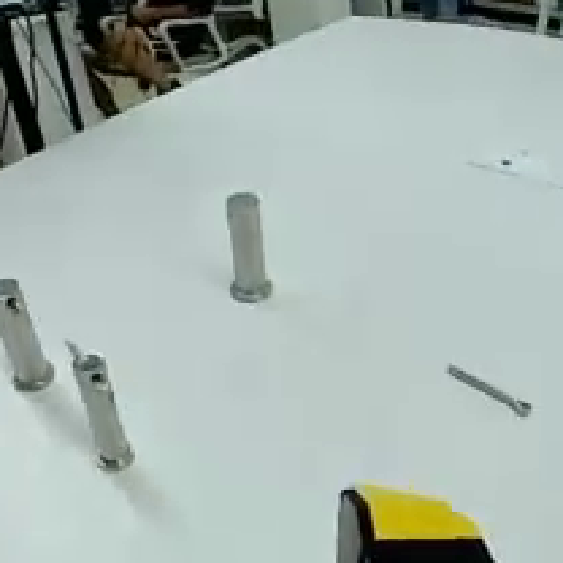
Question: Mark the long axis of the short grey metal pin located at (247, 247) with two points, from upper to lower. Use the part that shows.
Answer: (241, 193) and (251, 302)

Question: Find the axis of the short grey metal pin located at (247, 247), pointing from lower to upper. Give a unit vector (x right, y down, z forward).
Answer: x=-0.04, y=-0.83, z=-0.56

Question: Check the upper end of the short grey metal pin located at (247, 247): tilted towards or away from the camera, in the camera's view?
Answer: towards the camera

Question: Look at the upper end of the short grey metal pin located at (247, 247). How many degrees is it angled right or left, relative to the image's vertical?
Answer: left by 5 degrees

